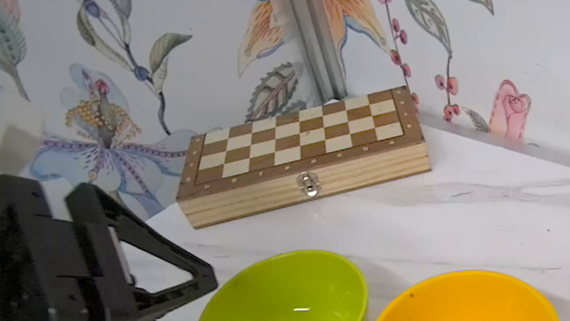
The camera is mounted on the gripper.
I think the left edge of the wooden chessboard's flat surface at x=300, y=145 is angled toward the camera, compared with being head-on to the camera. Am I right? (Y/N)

N

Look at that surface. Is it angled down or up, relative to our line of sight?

up

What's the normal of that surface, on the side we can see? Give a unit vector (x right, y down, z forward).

(-0.32, -0.84, -0.44)

